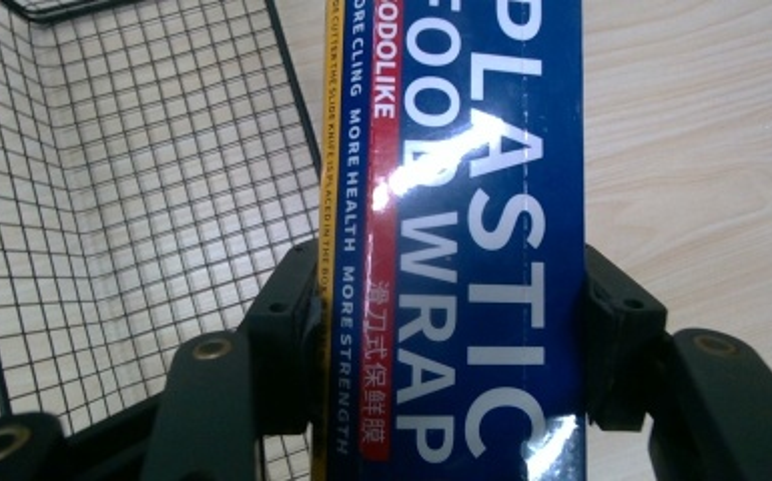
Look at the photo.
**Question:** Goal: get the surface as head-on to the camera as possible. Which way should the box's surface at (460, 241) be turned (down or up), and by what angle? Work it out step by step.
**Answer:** Normal (right, down, forward): [0.06, -0.12, -0.99]
Result: turn it down by 7°

